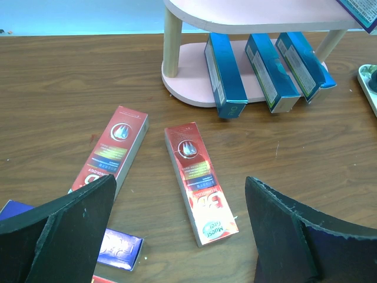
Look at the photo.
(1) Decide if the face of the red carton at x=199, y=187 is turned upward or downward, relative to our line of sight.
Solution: up
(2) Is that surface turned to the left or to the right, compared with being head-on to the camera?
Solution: right
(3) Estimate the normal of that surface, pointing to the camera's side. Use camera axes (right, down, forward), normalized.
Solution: x=0.09, y=-0.49, z=-0.87
